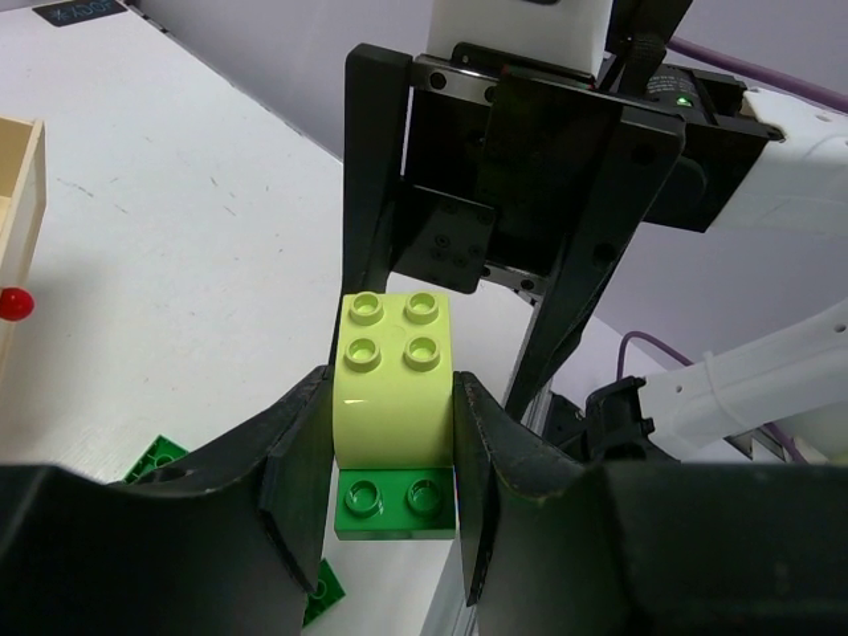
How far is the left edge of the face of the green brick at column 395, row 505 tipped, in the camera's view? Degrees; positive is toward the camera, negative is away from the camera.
-5
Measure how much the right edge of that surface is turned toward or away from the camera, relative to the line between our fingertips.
toward the camera by 3 degrees
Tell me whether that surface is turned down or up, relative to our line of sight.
up
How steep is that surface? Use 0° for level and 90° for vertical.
31 degrees
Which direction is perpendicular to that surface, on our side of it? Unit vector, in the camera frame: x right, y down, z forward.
(-0.04, -0.53, -0.85)
